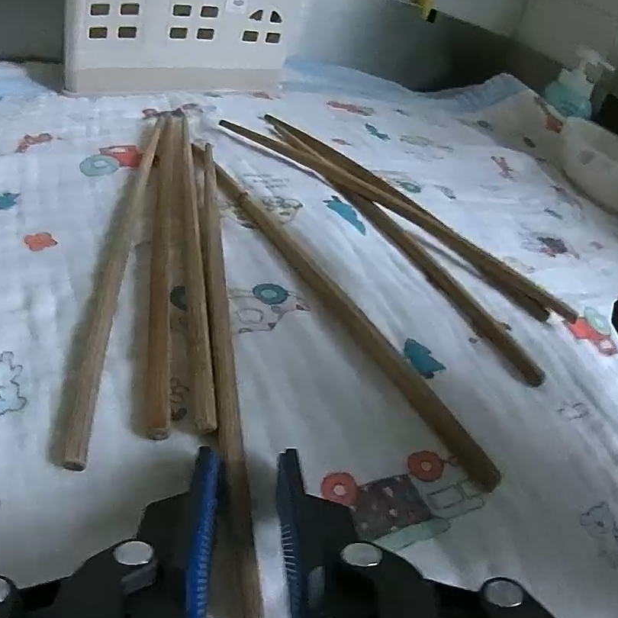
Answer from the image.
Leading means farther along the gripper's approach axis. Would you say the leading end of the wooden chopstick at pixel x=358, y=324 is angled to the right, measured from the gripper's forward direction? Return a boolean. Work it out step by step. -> Ends: upper x=211, y=169; lower x=494, y=487
Axis, lower to upper (right, down, forward): (-0.55, -0.65, 0.52)
Fingers: (-0.13, -0.19, 0.97)
Result: false
